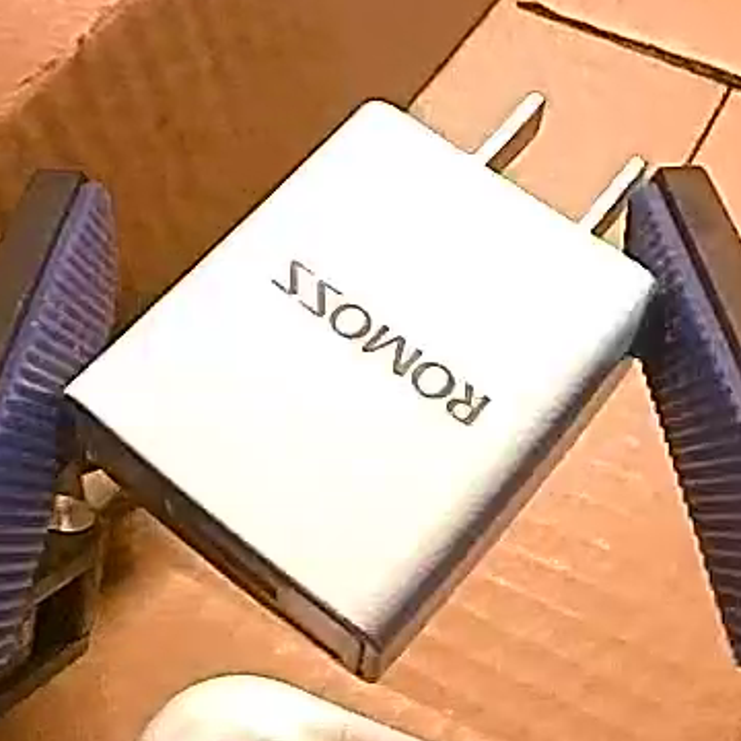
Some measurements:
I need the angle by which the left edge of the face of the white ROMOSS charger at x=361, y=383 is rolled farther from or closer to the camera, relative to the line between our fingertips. 0°
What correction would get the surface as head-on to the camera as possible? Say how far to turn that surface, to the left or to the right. 0°
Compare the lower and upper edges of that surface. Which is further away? Upper
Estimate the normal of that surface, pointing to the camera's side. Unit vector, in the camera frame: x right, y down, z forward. x=0.01, y=-0.39, z=-0.92
